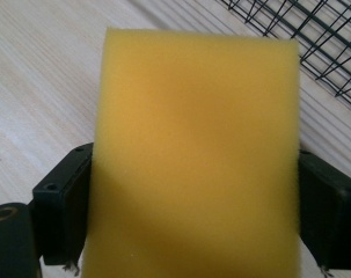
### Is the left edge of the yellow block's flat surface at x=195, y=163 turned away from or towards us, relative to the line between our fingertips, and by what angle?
1 deg towards

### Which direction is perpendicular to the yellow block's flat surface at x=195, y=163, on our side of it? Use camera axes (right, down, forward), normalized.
(0.07, -0.09, -0.99)

